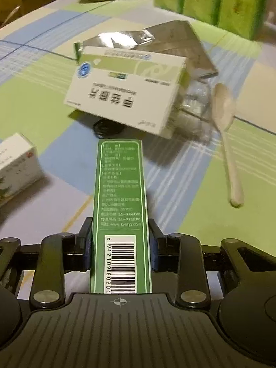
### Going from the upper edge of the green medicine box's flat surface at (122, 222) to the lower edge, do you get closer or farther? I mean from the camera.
Closer

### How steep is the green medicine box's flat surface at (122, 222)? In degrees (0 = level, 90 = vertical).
3°

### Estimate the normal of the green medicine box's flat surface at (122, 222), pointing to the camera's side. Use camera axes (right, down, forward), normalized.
x=0.03, y=-0.57, z=-0.82

